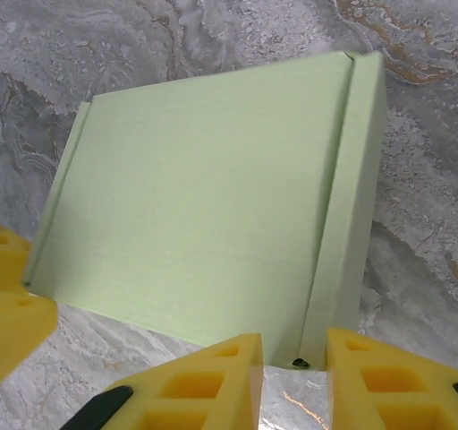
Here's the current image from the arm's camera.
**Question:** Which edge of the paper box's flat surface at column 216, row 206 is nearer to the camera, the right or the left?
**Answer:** The right edge

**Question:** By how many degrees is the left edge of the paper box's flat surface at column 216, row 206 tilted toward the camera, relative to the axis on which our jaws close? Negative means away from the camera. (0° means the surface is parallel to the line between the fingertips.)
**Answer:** -25

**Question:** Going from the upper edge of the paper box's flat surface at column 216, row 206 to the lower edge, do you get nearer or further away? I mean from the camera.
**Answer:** Nearer

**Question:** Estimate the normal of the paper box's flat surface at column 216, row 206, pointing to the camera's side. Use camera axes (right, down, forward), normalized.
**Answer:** (-0.57, -0.27, -0.78)

